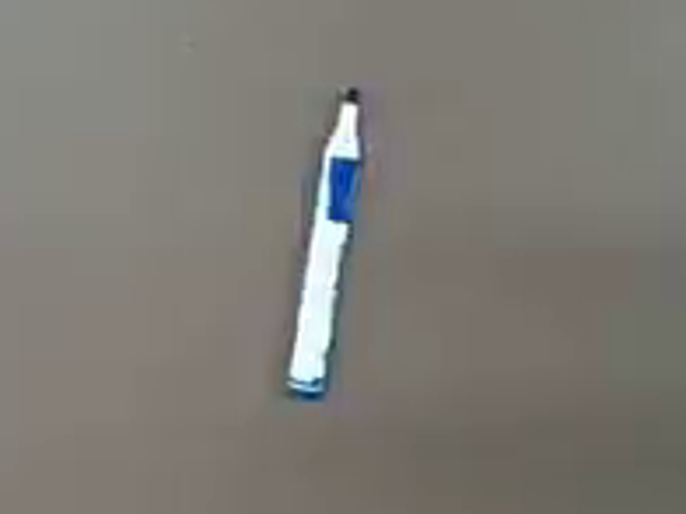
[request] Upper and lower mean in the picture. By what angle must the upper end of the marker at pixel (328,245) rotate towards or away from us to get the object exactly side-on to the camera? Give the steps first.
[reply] Ends: upper (353,92); lower (303,398)
Axis, lower to upper (right, down, forward): (0.16, -0.98, -0.07)
Result: Turn it 3 deg away from us
